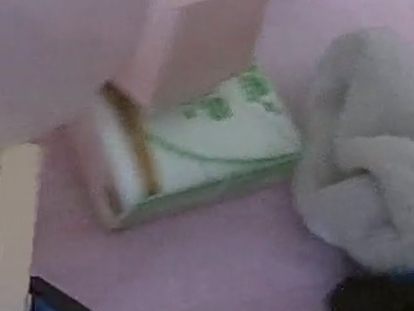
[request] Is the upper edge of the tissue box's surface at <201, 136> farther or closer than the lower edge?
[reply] farther
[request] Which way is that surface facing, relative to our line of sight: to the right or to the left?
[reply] right
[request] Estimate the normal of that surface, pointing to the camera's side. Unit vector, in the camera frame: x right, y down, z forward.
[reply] (0.57, -0.36, -0.74)
